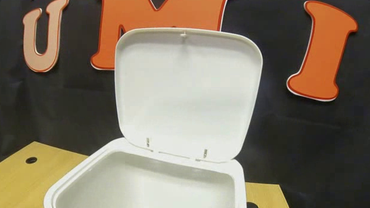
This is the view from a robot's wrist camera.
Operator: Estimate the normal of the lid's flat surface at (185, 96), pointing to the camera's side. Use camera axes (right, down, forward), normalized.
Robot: [-0.29, 0.28, -0.92]
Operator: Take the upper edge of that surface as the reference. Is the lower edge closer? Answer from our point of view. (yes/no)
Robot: no
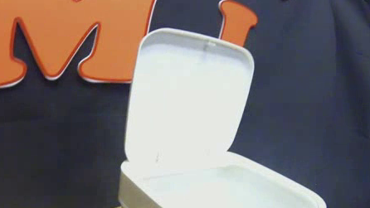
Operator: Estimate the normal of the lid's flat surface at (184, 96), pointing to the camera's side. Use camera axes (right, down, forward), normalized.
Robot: [0.58, 0.25, -0.77]
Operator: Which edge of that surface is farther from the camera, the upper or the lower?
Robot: the lower edge
